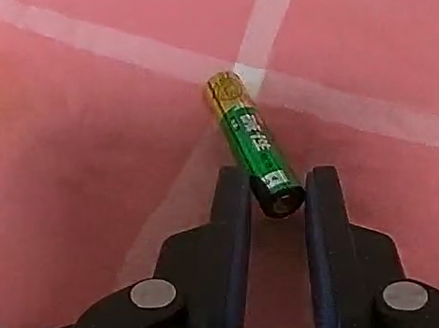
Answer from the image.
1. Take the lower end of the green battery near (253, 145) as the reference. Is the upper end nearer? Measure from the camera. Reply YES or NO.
NO
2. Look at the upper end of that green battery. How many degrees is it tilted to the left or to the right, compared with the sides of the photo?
29 degrees left
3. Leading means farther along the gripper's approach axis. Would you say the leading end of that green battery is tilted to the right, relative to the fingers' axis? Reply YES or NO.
NO
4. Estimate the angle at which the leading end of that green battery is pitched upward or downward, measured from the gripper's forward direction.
28 degrees up
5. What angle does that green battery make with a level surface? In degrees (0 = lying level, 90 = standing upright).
4 degrees
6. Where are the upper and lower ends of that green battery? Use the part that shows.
(214, 76) and (291, 213)
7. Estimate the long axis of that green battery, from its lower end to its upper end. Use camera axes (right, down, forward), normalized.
x=-0.37, y=-0.75, z=0.55
